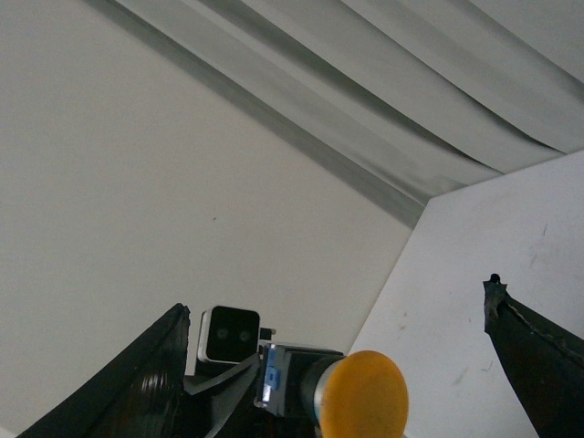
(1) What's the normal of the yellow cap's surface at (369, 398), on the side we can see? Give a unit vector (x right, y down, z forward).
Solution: (0.28, -0.21, -0.94)
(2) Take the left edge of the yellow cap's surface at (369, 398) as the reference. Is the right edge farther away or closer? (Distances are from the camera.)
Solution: Farther away.
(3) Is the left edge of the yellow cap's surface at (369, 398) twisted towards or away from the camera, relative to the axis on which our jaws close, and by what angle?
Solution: Towards the camera by 16°.
